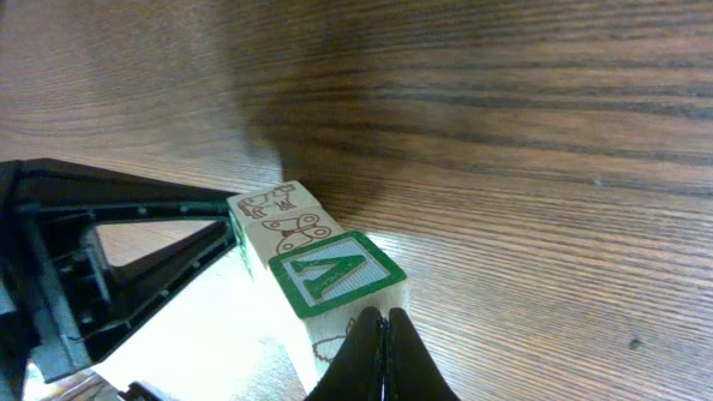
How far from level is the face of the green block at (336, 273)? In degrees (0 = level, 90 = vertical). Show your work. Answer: Normal (right, down, forward): [-0.12, -0.88, -0.45]
Up: [-0.59, 0.39, -0.71]
Result: 88°
